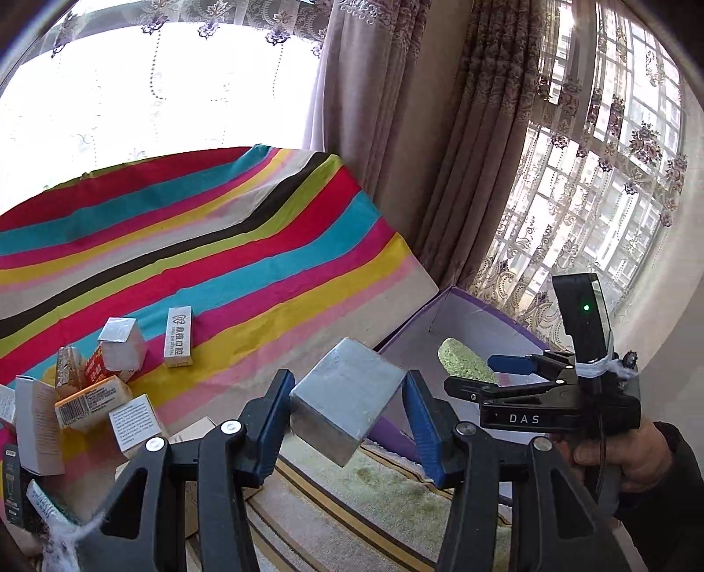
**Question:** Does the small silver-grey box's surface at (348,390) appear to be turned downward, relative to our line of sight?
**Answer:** No

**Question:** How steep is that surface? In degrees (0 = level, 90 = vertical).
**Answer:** 3 deg

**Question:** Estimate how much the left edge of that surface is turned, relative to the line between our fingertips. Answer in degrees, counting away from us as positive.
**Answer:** -8

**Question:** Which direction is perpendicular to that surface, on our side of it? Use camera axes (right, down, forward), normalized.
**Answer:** (0.17, -0.79, -0.59)

